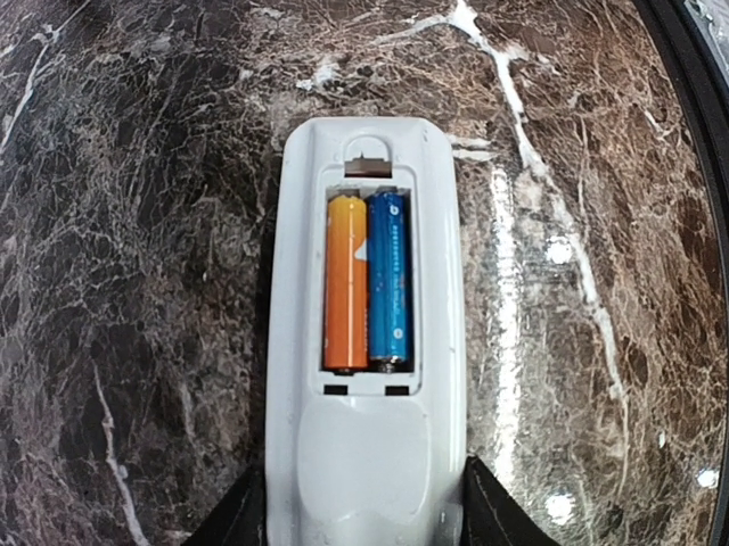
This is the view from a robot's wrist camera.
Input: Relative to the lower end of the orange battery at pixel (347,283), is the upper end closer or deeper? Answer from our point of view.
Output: deeper
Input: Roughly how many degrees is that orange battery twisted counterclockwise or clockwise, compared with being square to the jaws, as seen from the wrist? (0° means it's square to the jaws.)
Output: 1 degree CW
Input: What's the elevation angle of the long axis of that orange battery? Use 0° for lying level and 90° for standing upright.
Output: 3 degrees
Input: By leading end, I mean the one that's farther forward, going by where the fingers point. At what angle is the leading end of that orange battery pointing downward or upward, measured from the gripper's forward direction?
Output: 52 degrees up
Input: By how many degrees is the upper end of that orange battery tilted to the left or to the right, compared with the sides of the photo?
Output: 0 degrees
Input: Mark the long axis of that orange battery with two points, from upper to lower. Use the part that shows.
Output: (347,196) and (347,371)
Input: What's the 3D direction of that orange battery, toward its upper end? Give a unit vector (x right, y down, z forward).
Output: x=-0.01, y=-0.97, z=0.26
